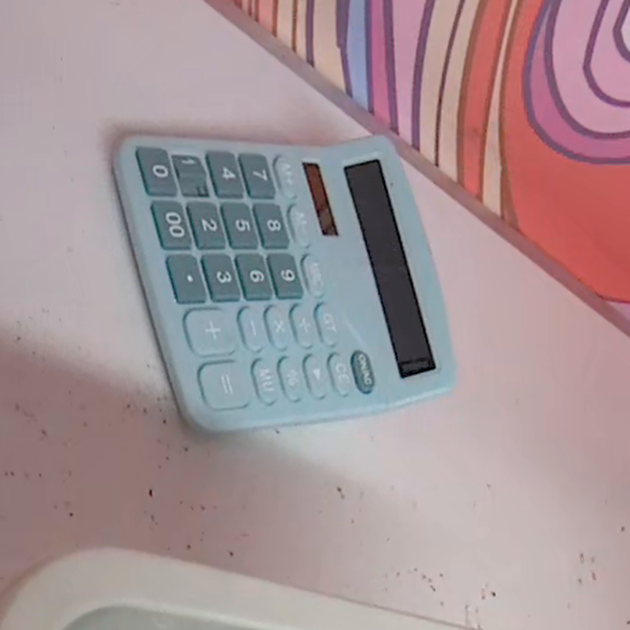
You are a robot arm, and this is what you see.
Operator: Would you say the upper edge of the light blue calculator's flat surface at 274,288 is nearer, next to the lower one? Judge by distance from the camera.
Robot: no
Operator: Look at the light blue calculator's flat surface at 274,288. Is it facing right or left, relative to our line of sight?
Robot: right
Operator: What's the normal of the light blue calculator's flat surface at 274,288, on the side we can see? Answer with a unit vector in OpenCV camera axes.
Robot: (0.54, -0.44, -0.72)
